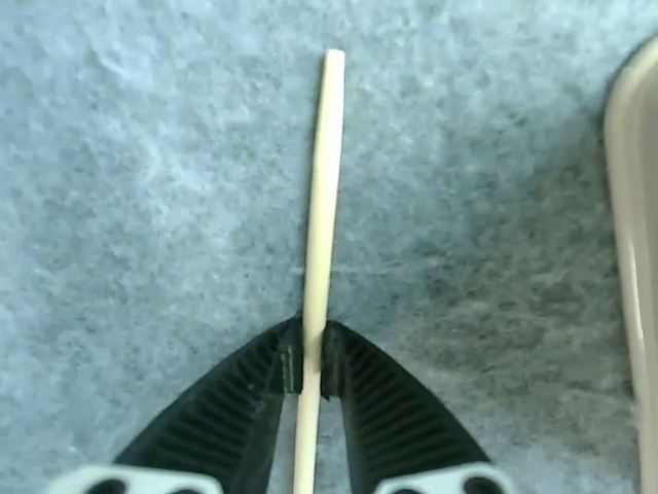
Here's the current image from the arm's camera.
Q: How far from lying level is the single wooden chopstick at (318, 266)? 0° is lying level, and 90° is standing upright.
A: 2°
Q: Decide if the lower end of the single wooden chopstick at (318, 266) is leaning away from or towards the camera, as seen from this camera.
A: away from the camera
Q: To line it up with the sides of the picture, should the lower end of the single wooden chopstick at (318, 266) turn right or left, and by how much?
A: turn it 4° right
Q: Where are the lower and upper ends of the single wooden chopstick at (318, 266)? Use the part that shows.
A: (301, 493) and (334, 49)
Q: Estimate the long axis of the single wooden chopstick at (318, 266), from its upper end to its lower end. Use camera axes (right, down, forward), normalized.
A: (-0.08, 0.95, 0.30)
